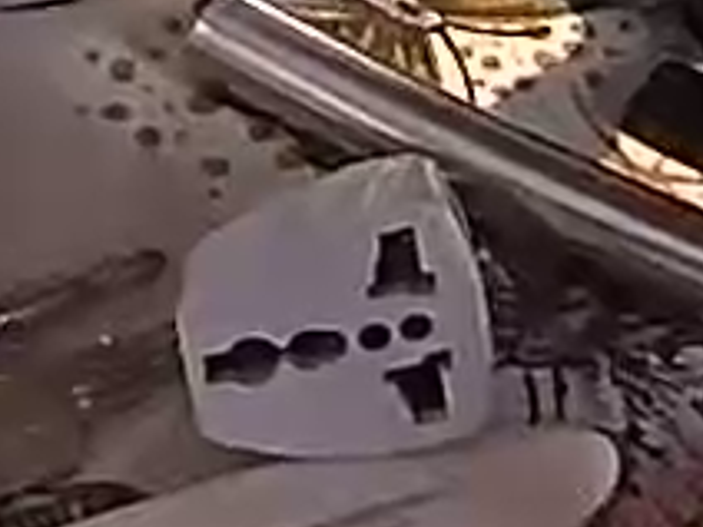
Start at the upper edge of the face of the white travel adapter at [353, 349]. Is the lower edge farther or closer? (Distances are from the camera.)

Farther.

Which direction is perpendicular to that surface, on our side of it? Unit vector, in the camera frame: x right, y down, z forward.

x=0.04, y=0.27, z=-0.96

